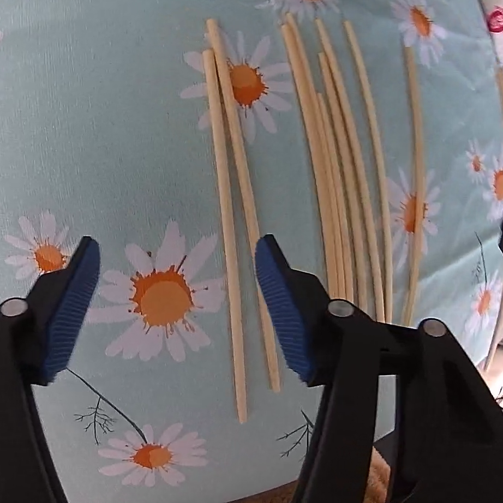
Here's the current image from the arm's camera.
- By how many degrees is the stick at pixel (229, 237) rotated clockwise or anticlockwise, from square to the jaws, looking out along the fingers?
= Anticlockwise by 7 degrees
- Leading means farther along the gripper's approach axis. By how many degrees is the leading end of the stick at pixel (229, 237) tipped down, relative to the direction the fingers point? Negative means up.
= -72
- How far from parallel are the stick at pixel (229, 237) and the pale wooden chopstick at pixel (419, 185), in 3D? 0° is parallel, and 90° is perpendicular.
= 7 degrees
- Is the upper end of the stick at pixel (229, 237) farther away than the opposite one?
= No
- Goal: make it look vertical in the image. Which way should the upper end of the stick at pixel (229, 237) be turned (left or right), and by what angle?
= Turn it right by 5 degrees
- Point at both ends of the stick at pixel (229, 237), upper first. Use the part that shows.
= (207, 49) and (241, 423)
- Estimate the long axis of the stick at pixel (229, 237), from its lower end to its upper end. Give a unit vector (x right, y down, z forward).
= [-0.09, -0.96, -0.25]
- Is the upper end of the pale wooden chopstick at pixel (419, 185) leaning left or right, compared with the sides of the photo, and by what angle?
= 0 degrees
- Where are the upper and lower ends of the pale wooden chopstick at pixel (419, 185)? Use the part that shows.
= (406, 45) and (405, 325)
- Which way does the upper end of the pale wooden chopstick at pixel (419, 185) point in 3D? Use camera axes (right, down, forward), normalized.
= [0.02, -0.98, -0.21]
